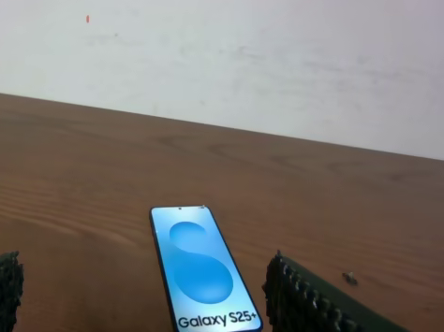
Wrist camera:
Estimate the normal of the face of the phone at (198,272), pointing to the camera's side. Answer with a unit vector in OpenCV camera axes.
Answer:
[0.21, -0.84, -0.50]
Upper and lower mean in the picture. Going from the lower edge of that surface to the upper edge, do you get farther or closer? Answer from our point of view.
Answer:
Farther
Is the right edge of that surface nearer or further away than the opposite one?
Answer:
Further away
